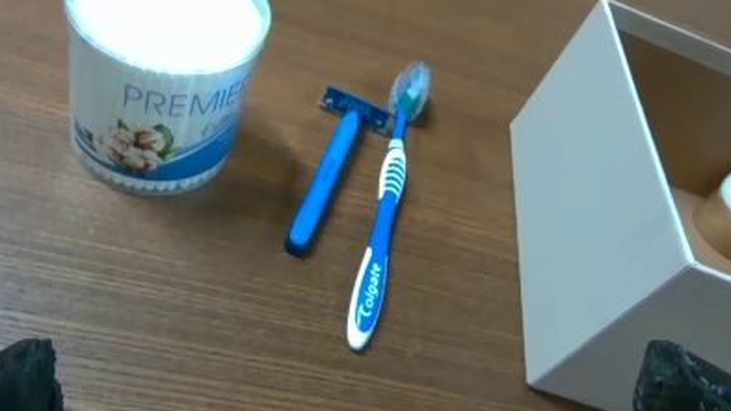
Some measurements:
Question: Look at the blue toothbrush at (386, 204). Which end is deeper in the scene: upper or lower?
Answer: Upper

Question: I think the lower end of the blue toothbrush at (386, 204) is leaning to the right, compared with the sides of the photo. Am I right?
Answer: No

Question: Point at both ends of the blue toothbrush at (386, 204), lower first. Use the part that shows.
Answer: (358, 351) and (414, 60)

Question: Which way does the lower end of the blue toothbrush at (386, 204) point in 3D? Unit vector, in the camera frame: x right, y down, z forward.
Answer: [-0.17, 0.74, -0.65]

